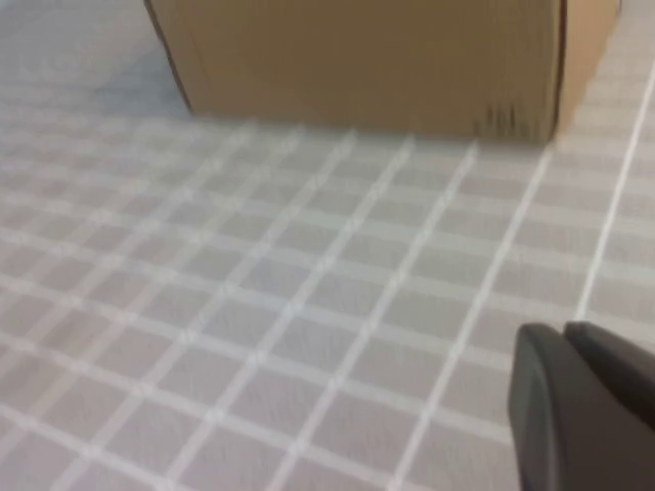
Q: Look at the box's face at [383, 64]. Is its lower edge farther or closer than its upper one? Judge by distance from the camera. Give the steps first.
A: Normal (right, down, forward): [-0.44, 0.69, -0.58]
Result: Farther.
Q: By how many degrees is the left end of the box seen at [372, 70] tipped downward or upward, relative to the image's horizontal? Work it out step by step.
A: Ends: left [148, 64]; right [608, 75]
Result: Up by 1°.
